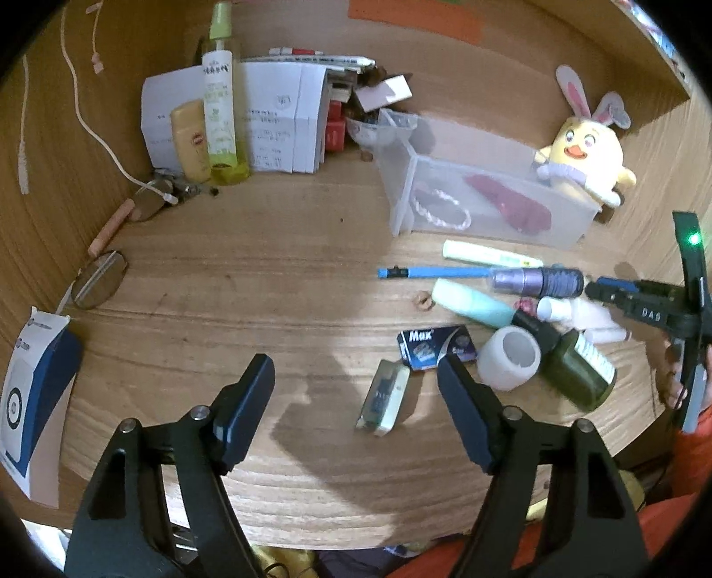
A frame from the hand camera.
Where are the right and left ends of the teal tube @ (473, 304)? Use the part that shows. (512, 321) and (433, 287)
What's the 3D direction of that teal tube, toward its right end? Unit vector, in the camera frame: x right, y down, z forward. [0.91, 0.38, -0.17]
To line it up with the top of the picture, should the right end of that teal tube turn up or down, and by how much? Turn it up by 24 degrees
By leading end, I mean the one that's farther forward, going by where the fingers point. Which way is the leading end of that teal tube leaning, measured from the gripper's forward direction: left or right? Left
